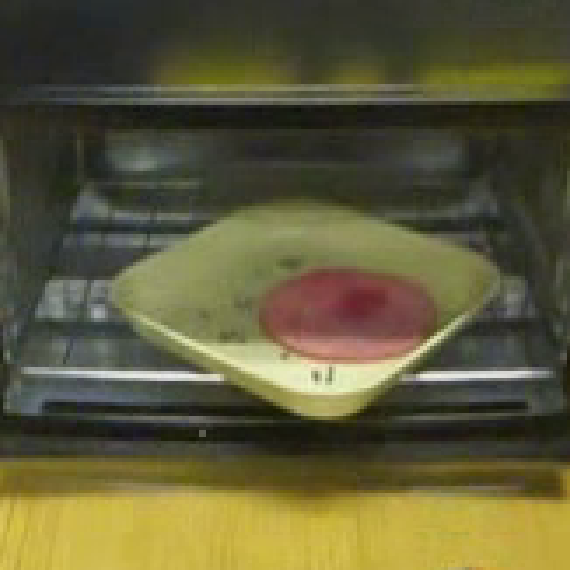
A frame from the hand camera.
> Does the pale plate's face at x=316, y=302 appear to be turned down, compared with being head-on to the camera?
No
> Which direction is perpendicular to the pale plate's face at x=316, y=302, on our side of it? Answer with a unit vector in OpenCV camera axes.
(0.02, -0.83, -0.56)
